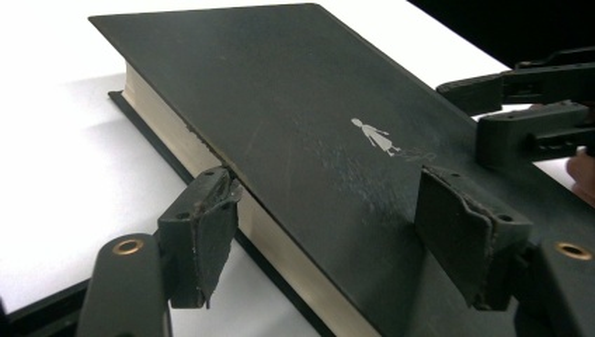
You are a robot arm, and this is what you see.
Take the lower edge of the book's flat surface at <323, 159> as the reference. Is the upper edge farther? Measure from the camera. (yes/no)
yes
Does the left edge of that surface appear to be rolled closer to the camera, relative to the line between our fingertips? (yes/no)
yes
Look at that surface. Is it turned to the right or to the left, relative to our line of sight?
right
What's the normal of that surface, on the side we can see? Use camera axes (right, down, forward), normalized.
(0.28, -0.61, -0.74)
